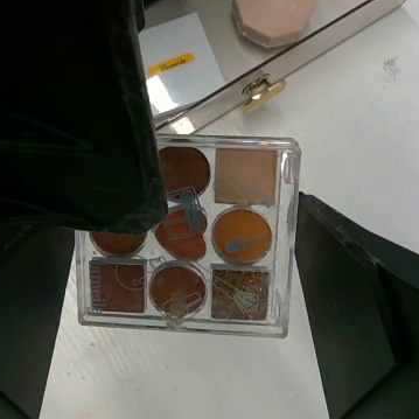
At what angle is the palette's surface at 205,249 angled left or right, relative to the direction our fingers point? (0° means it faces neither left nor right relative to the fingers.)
6° left
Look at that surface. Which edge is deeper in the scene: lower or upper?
the lower edge
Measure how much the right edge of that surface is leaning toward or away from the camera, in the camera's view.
3° toward the camera
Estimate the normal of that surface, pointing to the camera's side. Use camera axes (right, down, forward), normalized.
[-0.03, 0.23, -0.97]
